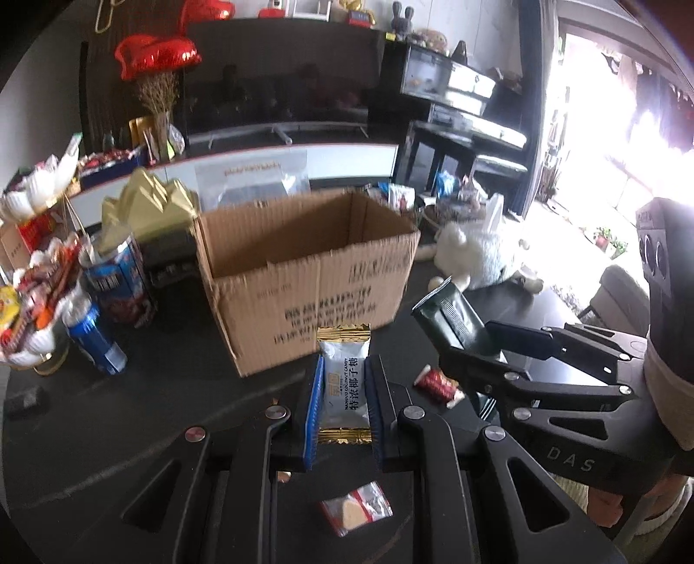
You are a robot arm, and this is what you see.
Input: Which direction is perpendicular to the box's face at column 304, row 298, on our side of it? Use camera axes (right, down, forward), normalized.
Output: [0.49, 0.62, -0.62]
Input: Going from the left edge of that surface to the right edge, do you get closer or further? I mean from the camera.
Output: Further.
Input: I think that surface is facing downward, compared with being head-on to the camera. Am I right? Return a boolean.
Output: True
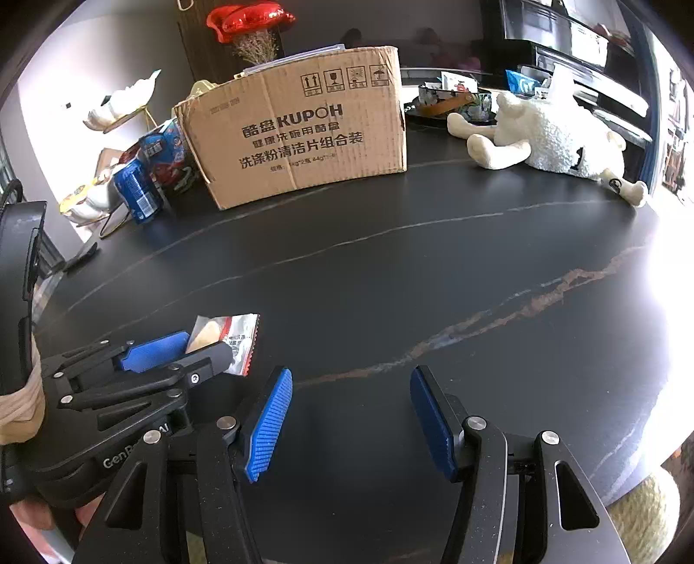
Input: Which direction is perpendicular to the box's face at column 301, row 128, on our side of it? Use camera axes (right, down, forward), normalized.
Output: [0.07, 0.74, -0.67]
